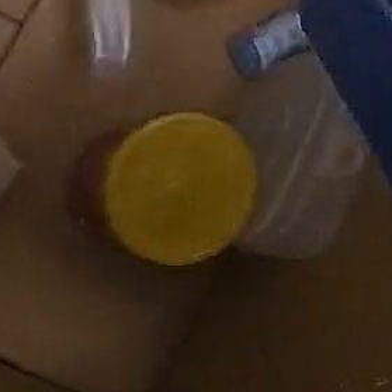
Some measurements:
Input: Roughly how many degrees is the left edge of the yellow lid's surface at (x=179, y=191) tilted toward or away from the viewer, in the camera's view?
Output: Toward the viewer by 17 degrees.
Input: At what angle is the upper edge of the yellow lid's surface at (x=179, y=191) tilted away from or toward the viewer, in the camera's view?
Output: Toward the viewer by 2 degrees.
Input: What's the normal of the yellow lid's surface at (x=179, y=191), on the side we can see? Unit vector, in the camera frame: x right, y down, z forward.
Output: [0.30, 0.04, -0.95]
